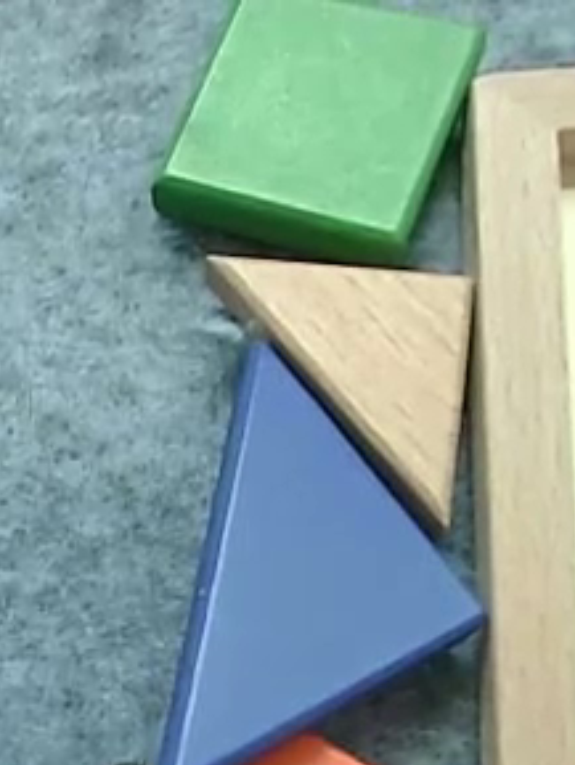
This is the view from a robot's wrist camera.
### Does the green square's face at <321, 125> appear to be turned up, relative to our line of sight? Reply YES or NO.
YES

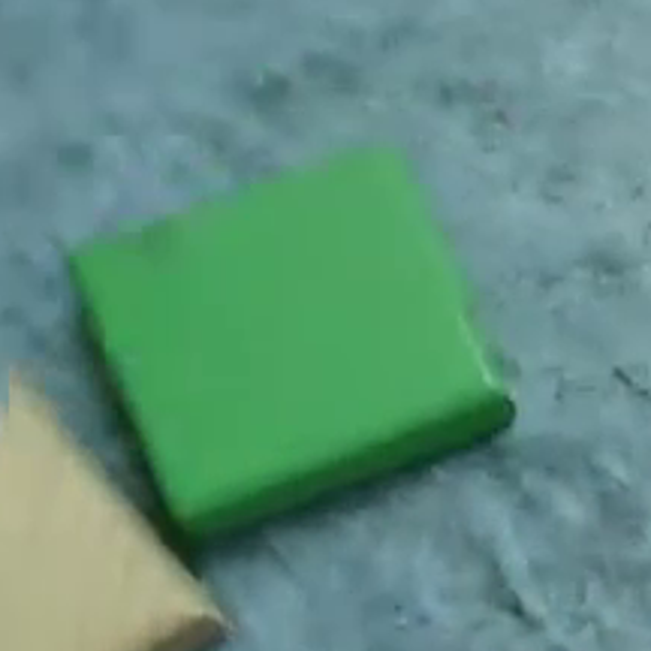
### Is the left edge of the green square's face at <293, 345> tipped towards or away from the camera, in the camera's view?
Away.

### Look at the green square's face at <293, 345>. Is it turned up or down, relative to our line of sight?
Up.

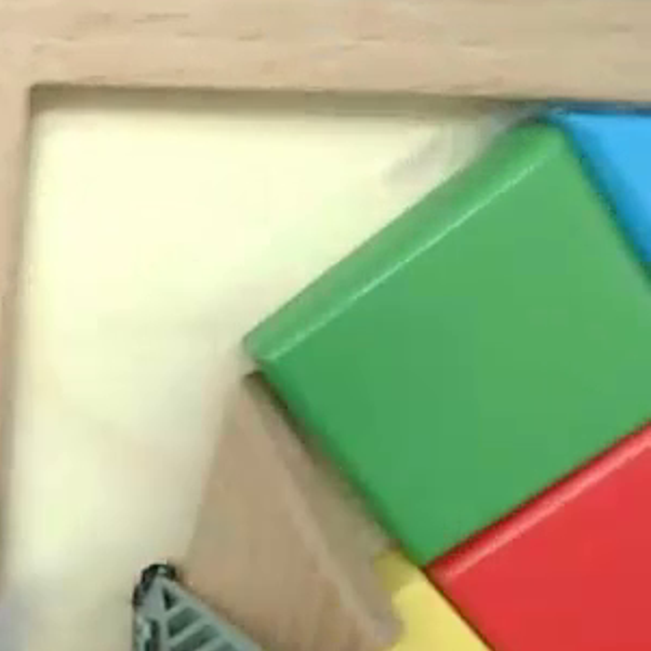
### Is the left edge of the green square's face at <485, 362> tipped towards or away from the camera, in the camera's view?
Towards.

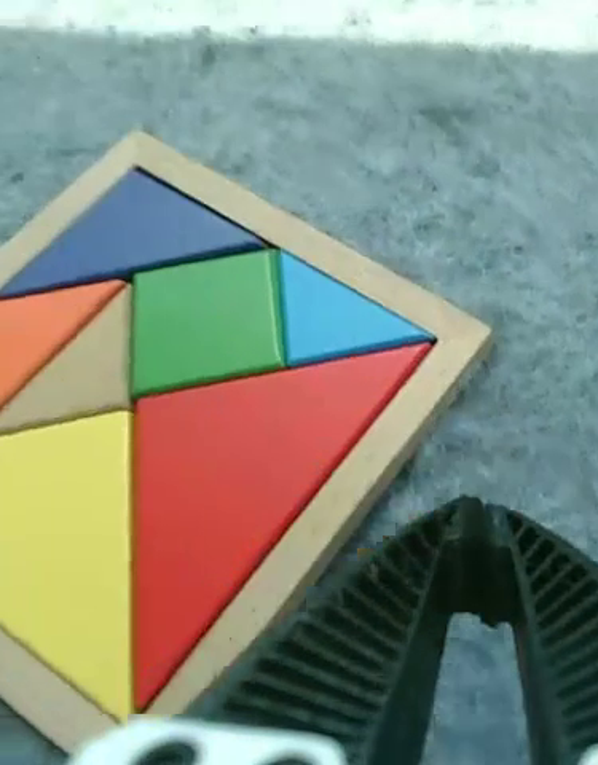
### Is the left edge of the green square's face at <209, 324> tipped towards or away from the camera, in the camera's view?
Away.

